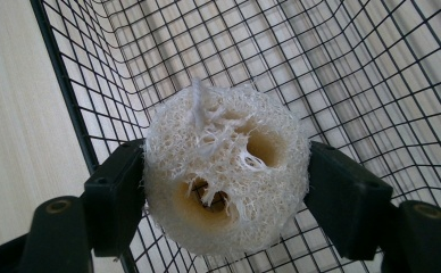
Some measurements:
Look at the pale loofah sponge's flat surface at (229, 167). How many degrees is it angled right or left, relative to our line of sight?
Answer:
Right by 6°
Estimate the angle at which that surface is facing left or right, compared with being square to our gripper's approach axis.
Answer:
Left by 1°
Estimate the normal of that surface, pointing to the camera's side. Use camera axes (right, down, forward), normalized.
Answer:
[0.07, 0.05, -1.00]
